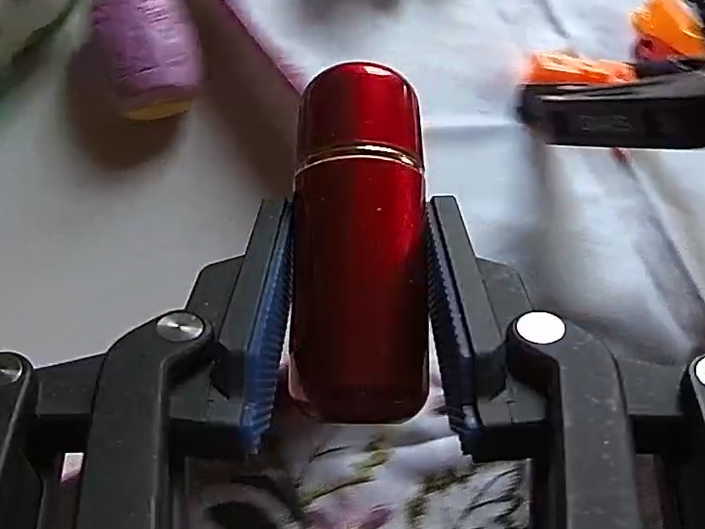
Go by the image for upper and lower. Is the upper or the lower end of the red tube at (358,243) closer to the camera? The lower end
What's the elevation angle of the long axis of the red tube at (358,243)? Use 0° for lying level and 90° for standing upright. 8°
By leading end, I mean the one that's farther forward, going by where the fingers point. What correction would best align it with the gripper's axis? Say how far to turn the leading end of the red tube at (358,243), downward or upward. Turn it 38° downward
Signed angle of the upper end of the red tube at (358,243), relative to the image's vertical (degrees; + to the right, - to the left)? -1
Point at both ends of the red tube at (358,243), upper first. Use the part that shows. (354,62) and (363,422)
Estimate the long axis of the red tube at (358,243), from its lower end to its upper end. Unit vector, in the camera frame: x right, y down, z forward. x=-0.02, y=-0.96, z=0.29
